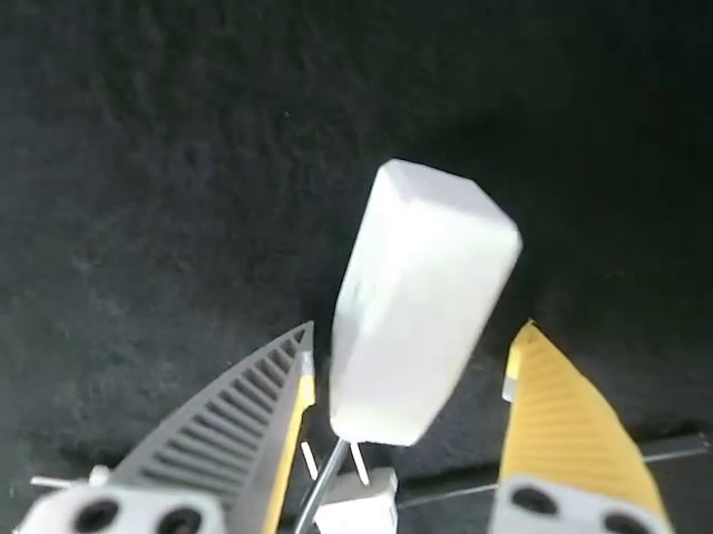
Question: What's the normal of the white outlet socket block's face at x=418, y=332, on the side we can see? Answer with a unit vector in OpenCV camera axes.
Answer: x=-0.02, y=0.47, z=-0.88

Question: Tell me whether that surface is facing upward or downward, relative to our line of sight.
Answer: downward

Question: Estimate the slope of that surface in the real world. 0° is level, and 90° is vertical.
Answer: 7°

